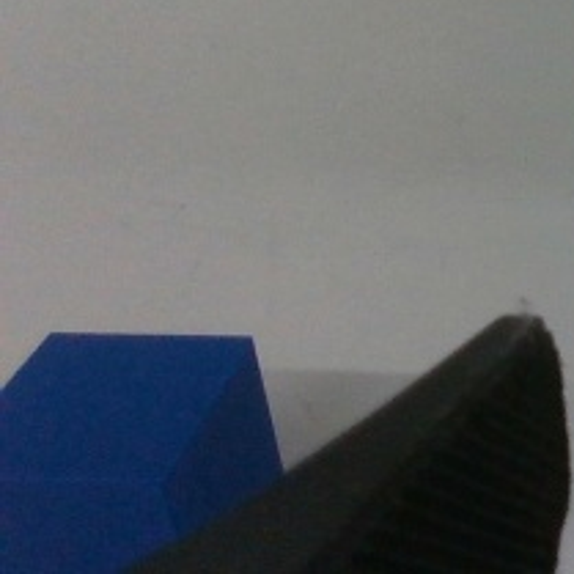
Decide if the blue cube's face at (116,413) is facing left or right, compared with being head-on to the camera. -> left
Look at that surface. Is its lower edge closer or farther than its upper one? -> closer
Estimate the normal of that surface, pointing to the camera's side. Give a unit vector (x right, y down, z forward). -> (-0.14, -0.81, -0.56)
